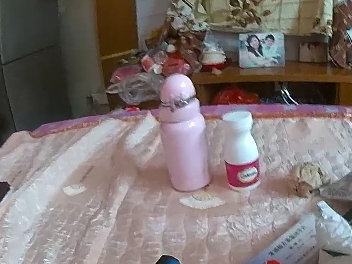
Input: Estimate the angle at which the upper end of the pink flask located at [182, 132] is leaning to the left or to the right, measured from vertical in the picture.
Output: to the left by 7 degrees
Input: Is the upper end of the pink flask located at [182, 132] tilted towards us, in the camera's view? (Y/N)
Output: Y
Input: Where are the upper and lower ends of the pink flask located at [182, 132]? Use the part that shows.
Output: [177, 74] and [190, 191]
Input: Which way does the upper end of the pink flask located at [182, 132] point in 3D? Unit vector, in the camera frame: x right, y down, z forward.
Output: [-0.14, -0.95, -0.27]
